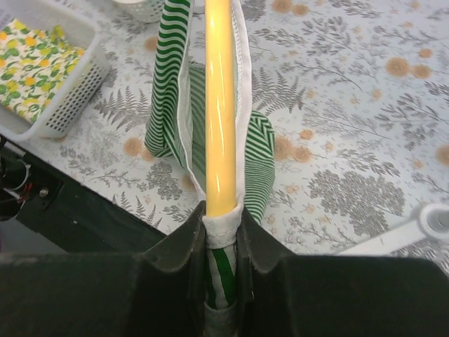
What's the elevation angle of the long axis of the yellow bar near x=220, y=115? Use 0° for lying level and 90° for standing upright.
7 degrees

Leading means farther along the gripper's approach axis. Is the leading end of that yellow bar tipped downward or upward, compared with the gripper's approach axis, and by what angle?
34 degrees up

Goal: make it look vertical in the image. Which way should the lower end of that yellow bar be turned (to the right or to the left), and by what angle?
turn it 1 degree left

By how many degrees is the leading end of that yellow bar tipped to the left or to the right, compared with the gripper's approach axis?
2 degrees left

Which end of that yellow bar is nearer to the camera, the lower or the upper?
lower

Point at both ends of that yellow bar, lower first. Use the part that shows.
x=223, y=215 and x=218, y=0

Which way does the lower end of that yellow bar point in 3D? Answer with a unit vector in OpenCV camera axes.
(0.02, 0.99, -0.12)

